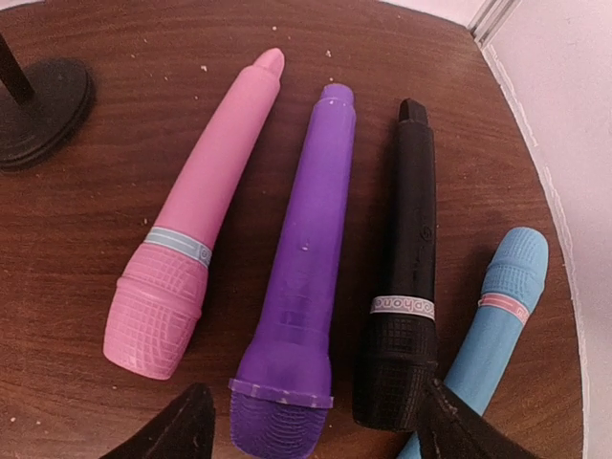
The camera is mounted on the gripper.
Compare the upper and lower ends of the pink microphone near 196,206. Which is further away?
Upper.
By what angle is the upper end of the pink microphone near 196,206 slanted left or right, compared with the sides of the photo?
Right by 24°.
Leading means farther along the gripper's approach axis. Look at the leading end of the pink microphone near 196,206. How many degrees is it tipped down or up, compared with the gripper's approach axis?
Up by 39°.
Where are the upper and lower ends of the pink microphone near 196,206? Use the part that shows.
278,49 and 134,372
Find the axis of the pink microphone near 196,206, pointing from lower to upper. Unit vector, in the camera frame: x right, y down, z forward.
(0.23, -0.87, 0.44)
